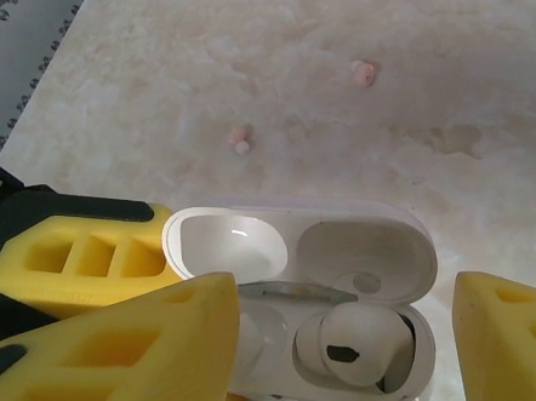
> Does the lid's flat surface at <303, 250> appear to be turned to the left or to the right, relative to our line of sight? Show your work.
Normal (right, down, forward): x=-0.33, y=0.49, z=-0.81
Result: Left.
